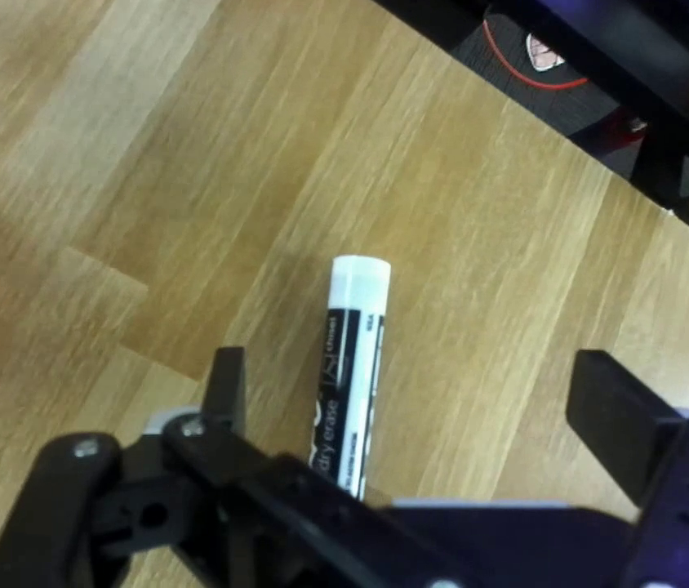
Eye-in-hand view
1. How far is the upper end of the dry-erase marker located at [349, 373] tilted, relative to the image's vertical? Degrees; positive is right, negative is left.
7
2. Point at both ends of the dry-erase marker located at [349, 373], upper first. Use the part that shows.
[363, 255] and [334, 495]
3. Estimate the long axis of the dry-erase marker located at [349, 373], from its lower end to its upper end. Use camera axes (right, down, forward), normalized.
[0.12, -0.98, 0.16]
